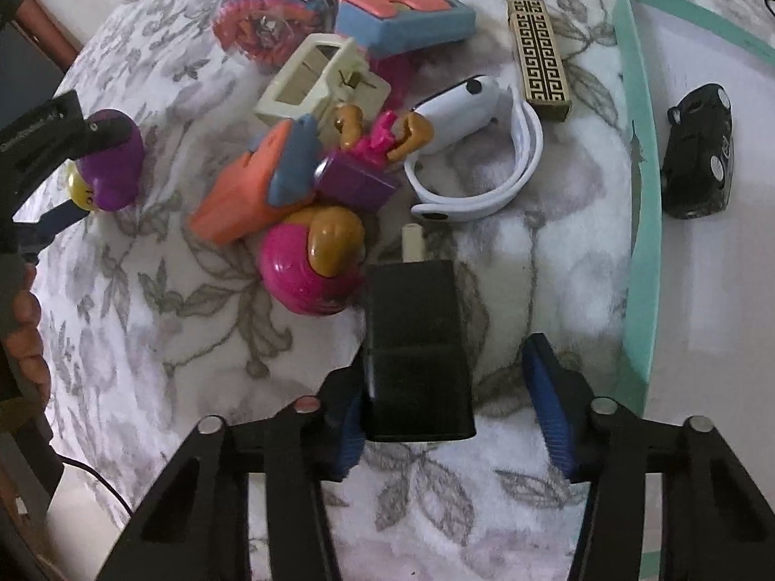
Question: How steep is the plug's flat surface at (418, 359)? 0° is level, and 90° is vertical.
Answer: 10°.

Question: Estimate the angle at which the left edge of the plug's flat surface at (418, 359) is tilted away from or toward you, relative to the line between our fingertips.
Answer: 0°.

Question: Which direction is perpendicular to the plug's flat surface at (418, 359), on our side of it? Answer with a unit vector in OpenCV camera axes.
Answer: (-0.17, -0.27, -0.95)

